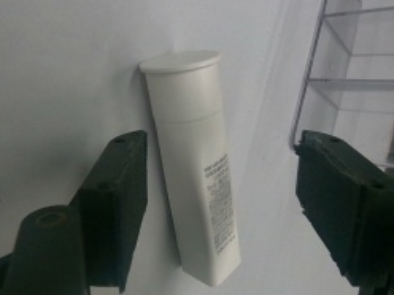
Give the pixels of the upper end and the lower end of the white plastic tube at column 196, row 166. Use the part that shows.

column 178, row 52 and column 215, row 285

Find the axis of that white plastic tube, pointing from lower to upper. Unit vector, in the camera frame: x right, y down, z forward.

[-0.14, -0.91, -0.40]

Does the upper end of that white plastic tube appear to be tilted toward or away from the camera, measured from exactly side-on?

Toward

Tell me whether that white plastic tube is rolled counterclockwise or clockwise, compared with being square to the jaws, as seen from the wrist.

Counterclockwise

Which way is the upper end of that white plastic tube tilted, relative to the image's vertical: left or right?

Left

